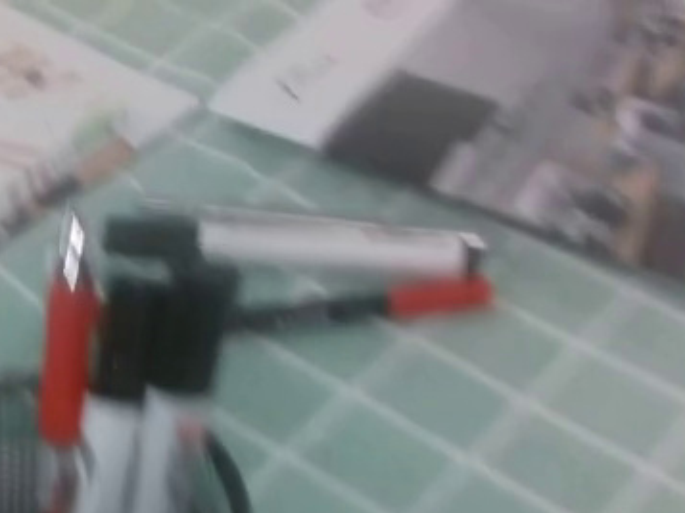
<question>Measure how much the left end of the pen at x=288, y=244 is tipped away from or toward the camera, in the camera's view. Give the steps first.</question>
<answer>Ends: left x=104, y=233; right x=484, y=255
Axis, right to left (right, down, forward): x=-0.98, y=-0.08, z=-0.17
Result: Toward the camera by 7 deg.</answer>
